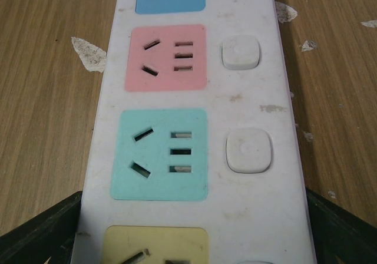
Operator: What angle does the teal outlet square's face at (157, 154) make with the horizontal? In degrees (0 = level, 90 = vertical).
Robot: 2 degrees.
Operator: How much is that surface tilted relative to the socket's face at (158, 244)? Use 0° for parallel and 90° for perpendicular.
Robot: 3 degrees.
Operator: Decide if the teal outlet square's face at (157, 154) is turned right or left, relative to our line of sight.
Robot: Left.
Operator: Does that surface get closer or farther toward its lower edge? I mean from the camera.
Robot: Closer.
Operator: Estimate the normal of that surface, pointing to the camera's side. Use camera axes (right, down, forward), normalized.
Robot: x=-0.08, y=-0.32, z=-0.94
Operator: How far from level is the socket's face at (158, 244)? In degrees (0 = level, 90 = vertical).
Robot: 4 degrees.
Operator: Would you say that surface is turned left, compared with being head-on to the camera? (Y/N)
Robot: Y
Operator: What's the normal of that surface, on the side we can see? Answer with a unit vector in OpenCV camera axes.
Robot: x=-0.08, y=-0.27, z=-0.96
